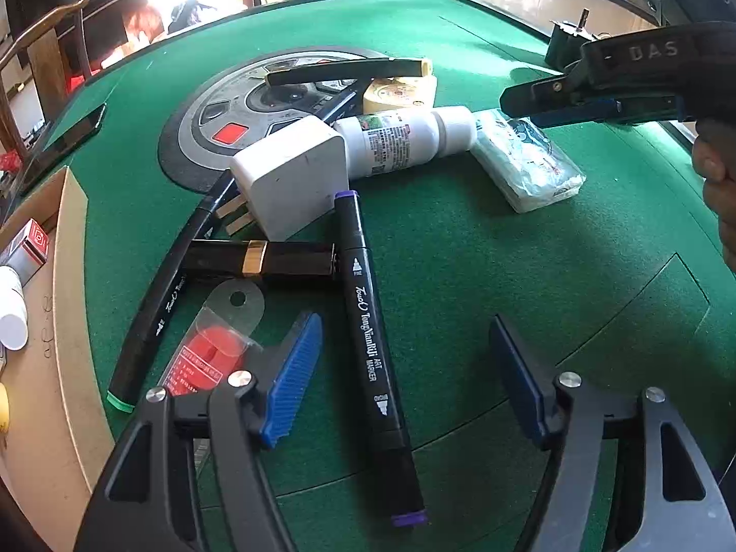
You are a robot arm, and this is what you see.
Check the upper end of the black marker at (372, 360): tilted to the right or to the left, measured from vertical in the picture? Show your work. Ends: upper (344, 190); lower (412, 523)
Result: Left.
